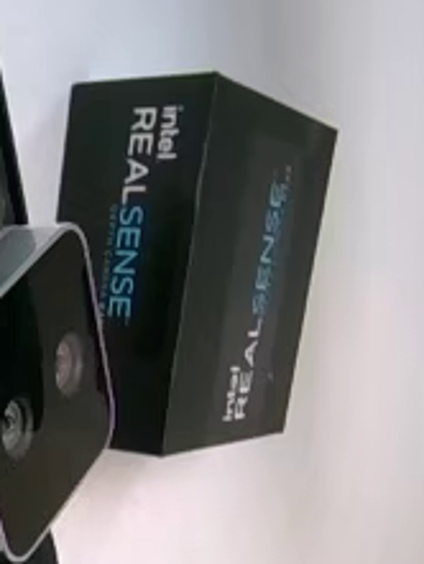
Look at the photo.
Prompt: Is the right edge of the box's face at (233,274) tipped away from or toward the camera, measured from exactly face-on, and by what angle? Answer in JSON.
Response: {"direction": "away", "degrees": 66}

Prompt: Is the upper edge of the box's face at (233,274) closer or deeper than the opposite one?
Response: Closer

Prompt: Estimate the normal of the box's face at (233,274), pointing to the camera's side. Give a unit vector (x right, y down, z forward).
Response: (0.90, 0.09, -0.42)

